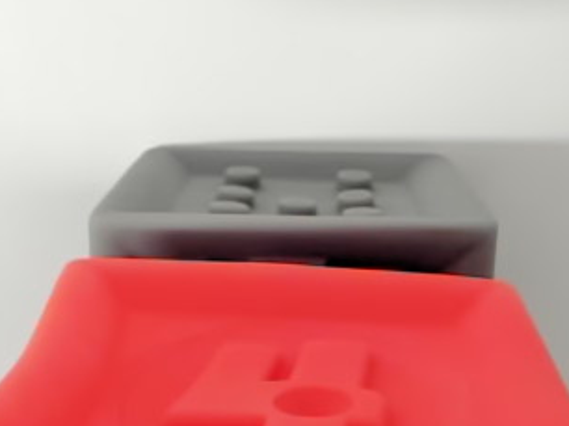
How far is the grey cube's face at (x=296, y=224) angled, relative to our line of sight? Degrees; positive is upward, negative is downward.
76

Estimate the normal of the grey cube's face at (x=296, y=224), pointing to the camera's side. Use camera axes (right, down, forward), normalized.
x=0.05, y=-0.97, z=-0.23

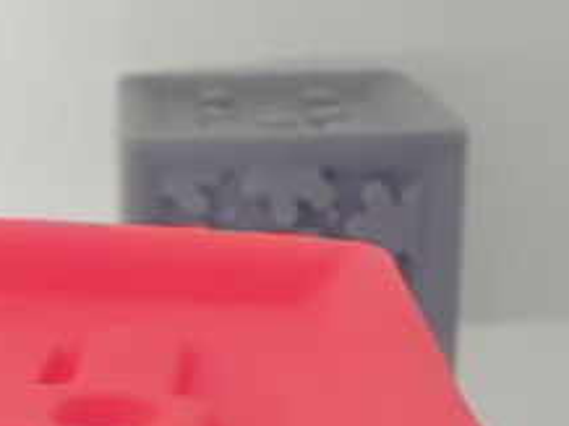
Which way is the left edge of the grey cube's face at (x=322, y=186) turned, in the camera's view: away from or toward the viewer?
Toward the viewer.

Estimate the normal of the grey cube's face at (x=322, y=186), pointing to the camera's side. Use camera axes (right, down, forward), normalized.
x=0.12, y=0.30, z=-0.95

